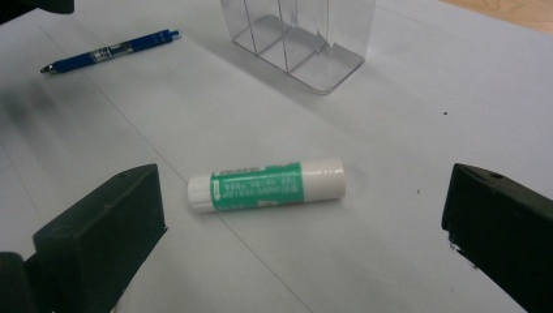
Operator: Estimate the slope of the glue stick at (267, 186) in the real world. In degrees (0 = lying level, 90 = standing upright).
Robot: 0°
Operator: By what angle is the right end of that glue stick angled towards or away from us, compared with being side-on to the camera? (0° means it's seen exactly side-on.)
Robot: towards by 6°
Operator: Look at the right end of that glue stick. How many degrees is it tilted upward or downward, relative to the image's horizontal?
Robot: up by 8°
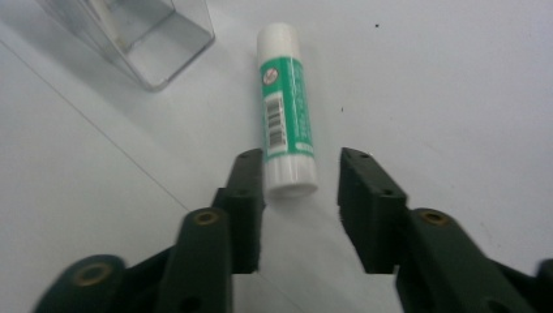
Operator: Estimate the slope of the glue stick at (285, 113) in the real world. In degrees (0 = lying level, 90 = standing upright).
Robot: 5°
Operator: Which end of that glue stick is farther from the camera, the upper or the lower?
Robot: upper
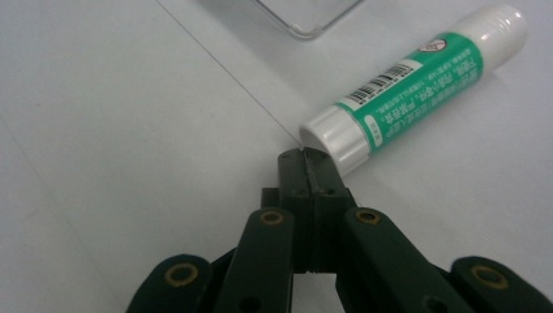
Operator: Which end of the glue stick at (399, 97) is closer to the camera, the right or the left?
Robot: left
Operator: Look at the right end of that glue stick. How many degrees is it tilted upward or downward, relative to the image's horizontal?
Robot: up by 35°
